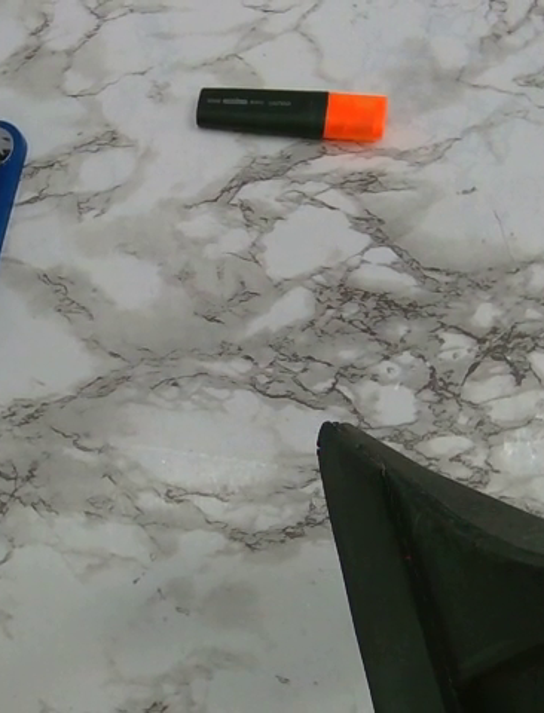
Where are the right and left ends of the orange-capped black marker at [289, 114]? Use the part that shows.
[385, 121] and [197, 107]
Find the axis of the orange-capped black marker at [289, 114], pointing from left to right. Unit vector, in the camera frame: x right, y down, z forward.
x=0.99, y=0.15, z=-0.03
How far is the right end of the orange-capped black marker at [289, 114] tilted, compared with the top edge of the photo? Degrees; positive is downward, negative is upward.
4
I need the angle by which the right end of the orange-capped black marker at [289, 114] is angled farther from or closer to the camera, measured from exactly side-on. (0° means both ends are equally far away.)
closer by 3°
